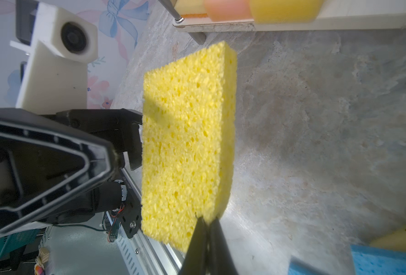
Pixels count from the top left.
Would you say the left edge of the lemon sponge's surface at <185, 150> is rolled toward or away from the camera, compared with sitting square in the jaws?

away from the camera

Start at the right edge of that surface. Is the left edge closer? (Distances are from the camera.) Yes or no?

no

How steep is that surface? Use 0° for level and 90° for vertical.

12 degrees

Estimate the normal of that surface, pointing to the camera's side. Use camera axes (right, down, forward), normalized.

(-0.63, 0.01, -0.78)

